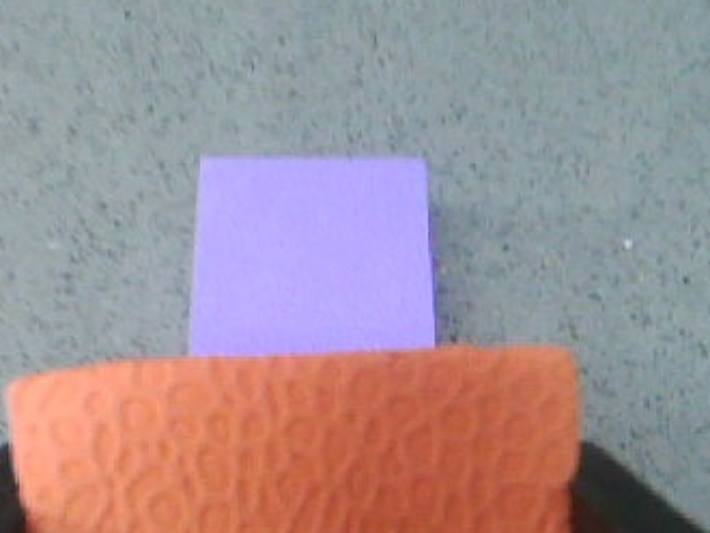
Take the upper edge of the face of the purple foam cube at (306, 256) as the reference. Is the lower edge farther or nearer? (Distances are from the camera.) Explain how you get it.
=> Normal (right, down, forward): [0.04, -0.48, -0.88]
Result: Nearer
